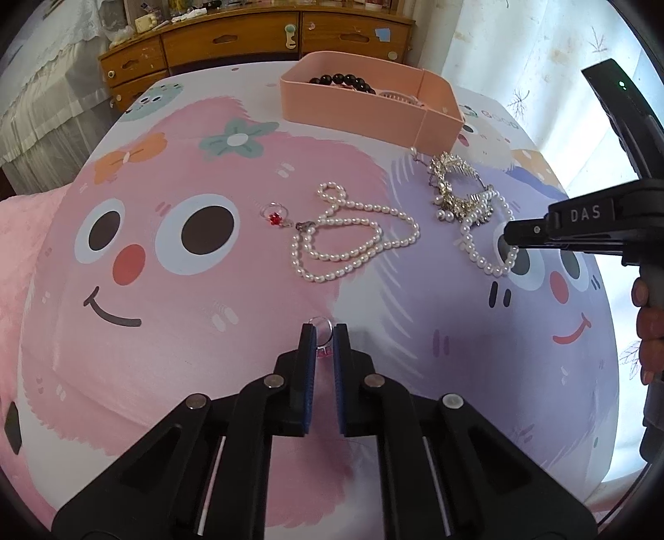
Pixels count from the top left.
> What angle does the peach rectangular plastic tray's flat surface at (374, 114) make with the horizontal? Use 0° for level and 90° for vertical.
90°
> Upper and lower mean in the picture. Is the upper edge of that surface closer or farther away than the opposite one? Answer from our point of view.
Closer
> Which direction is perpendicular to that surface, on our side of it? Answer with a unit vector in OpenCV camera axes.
(-0.27, 0.87, -0.42)
